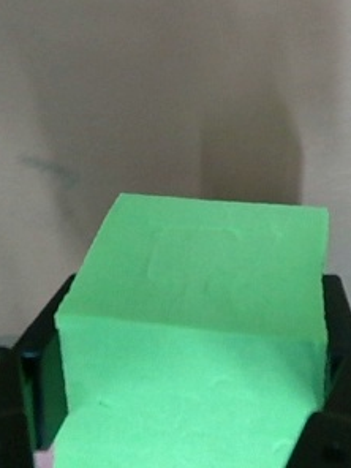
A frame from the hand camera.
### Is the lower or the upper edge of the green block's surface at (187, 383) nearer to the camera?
Upper

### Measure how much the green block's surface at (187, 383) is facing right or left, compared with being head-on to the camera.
Left by 11 degrees

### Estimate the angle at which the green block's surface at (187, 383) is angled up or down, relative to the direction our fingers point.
Down by 10 degrees

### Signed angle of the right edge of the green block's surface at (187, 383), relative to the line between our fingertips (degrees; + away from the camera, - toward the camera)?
-4

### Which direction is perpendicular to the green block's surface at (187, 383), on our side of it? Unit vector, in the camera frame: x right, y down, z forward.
[-0.17, 0.46, -0.87]

